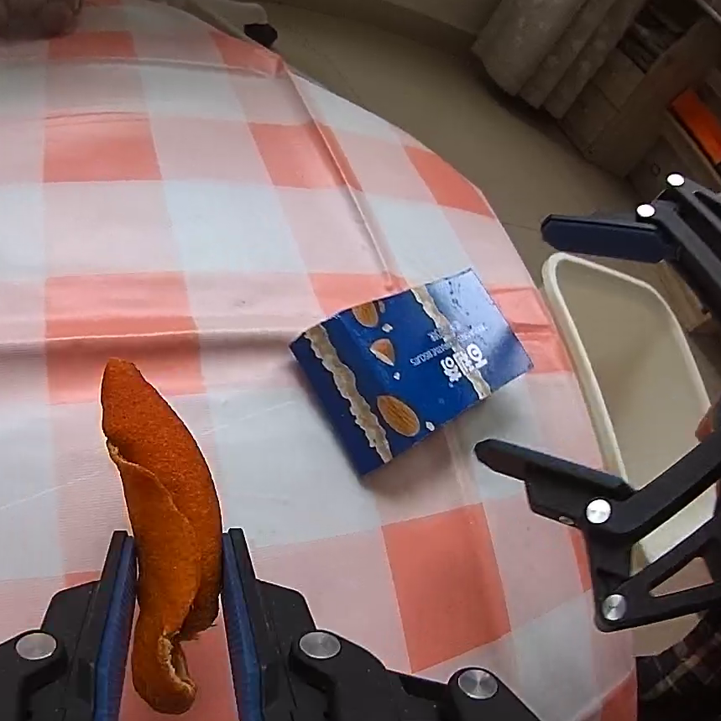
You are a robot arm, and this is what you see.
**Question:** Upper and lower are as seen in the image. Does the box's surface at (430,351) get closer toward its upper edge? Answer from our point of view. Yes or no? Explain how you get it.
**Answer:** Normal (right, down, forward): [0.47, -0.45, -0.76]
Result: No.

